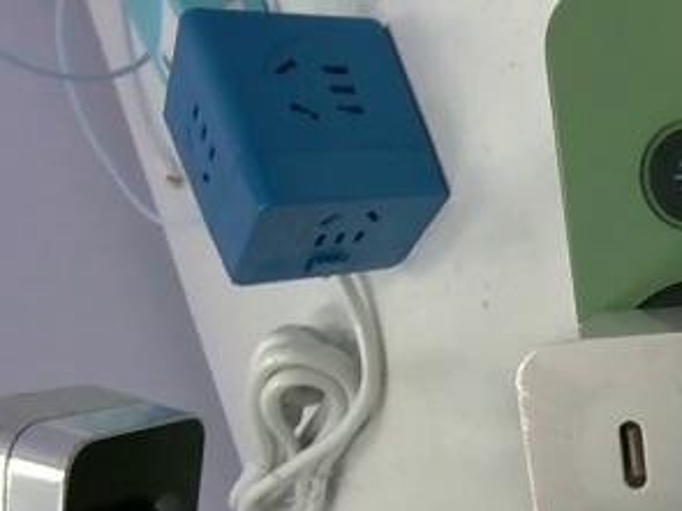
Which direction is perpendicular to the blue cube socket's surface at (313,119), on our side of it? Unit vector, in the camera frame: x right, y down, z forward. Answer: x=0.21, y=-0.39, z=-0.90
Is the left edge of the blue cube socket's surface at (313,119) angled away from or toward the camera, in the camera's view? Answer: toward the camera
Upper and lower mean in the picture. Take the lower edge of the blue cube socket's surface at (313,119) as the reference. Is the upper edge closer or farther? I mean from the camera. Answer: farther
